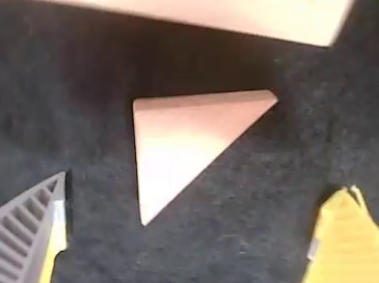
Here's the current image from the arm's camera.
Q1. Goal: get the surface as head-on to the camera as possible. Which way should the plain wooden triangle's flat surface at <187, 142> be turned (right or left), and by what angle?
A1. Turn it 14° left

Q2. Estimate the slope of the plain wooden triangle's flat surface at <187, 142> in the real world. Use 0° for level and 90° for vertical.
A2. 4°

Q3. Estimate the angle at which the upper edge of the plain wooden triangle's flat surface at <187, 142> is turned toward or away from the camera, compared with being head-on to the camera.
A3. 31° toward

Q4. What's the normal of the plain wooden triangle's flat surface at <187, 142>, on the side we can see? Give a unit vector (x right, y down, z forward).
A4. [0.22, 0.50, -0.84]

